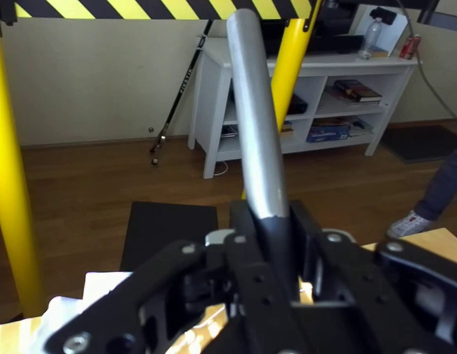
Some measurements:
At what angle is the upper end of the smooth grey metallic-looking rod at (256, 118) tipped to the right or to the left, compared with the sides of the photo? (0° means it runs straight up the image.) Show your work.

Ends: upper (241, 9); lower (269, 219)
Result: Left by 8 deg

